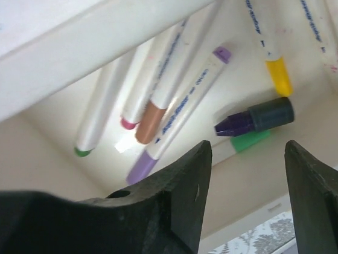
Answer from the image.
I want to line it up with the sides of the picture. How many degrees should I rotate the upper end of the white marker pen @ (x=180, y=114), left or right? turn it left by 35 deg
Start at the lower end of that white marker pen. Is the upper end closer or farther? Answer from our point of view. closer
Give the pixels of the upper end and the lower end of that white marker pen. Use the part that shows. (x=226, y=48) and (x=131, y=185)
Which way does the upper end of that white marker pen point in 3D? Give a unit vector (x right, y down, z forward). [0.50, -0.76, -0.41]
